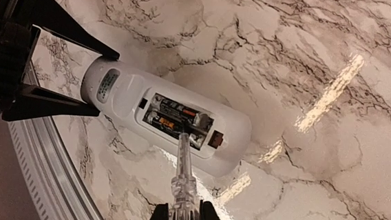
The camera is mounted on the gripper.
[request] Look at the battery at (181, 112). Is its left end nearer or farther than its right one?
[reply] farther
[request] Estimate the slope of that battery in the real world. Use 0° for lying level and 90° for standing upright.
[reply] 6 degrees
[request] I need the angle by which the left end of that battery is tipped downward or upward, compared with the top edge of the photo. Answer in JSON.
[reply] {"direction": "up", "degrees": 23}
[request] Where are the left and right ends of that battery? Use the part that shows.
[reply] (151, 100) and (210, 124)
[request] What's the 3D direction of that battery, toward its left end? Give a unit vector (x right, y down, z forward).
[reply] x=-0.88, y=-0.36, z=0.30
